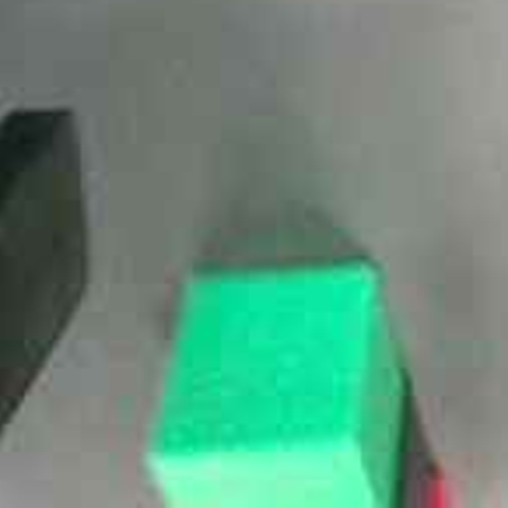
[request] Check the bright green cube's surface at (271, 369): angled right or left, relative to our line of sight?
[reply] left
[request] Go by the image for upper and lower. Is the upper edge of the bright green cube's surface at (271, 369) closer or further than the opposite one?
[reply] further
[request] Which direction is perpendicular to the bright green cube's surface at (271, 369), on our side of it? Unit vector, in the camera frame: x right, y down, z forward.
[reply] x=-0.16, y=-0.81, z=-0.57
